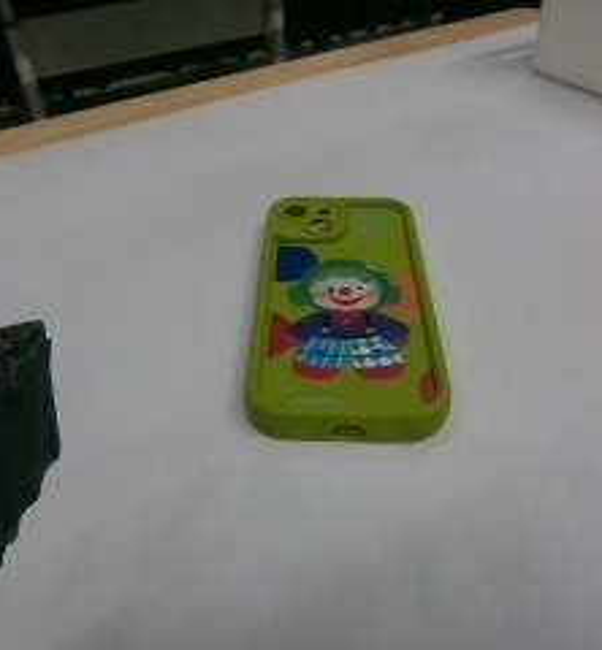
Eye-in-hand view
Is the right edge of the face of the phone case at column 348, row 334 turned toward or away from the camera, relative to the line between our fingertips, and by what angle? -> 1 deg toward
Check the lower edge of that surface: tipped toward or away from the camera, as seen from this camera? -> toward
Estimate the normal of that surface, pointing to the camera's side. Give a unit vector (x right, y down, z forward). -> x=0.00, y=-0.74, z=-0.67
